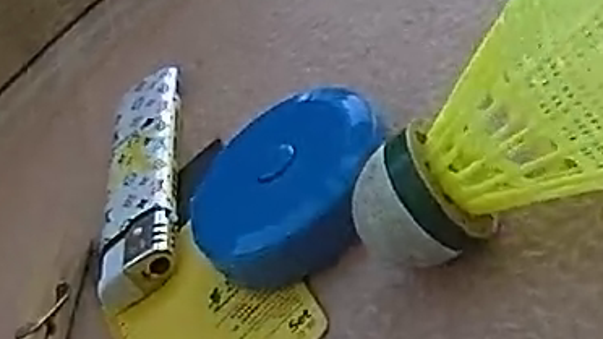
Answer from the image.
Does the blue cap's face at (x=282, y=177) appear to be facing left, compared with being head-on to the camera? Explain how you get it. Normal (right, down, forward): [-0.50, -0.64, -0.59]
Result: Yes
